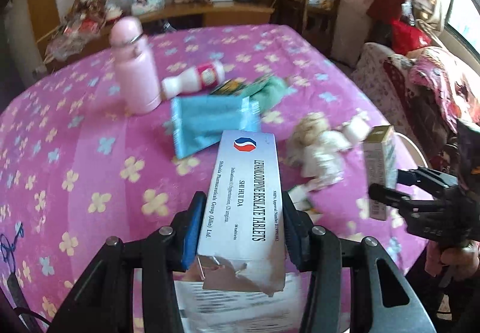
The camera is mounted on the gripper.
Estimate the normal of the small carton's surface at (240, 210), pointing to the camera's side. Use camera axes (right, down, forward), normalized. x=0.00, y=-0.72, z=-0.70
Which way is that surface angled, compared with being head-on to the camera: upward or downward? upward
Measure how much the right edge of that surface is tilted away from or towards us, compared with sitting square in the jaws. 1 degree towards us
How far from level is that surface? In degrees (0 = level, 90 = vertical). 17 degrees
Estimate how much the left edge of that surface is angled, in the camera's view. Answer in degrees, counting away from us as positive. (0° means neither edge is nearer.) 0
